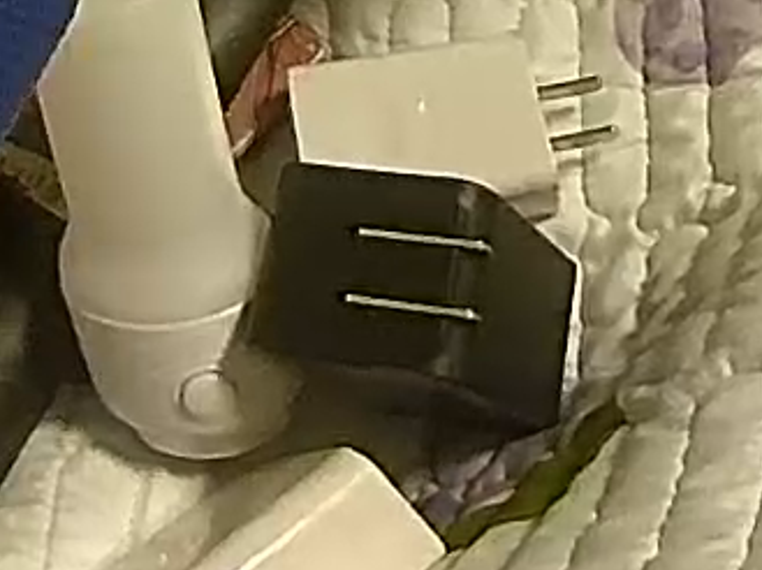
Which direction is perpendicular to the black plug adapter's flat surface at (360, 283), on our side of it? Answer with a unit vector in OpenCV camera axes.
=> [-0.39, -0.24, -0.89]
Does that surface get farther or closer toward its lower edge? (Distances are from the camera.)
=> closer
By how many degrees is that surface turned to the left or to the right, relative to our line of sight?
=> to the left by 24°
